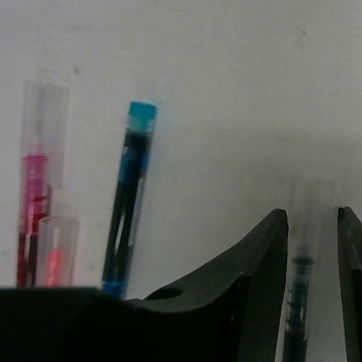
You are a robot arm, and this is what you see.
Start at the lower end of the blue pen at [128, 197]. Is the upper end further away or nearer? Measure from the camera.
nearer
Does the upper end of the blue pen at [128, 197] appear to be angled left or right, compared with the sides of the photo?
right
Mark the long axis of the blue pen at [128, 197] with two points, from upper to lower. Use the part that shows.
[145, 103] and [110, 298]
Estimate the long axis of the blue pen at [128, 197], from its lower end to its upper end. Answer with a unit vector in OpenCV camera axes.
(0.17, -0.95, -0.27)
